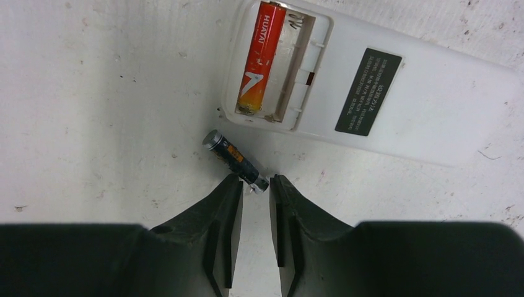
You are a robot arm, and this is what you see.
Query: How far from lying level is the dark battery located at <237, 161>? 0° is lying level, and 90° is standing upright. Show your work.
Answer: Ends: right <265, 189>; left <208, 133>
Axis, left to right (right, down, forward): [0.59, 0.65, 0.47]
Up: [0.11, 0.47, -0.88]
Result: 3 degrees
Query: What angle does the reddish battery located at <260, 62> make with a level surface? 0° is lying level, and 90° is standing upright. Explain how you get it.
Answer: Ends: lower <246, 113>; upper <275, 4>
Axis, upper to lower (right, down, forward): [-0.27, 0.86, 0.43]
Up: [0.11, 0.47, -0.88]
Result: 0 degrees
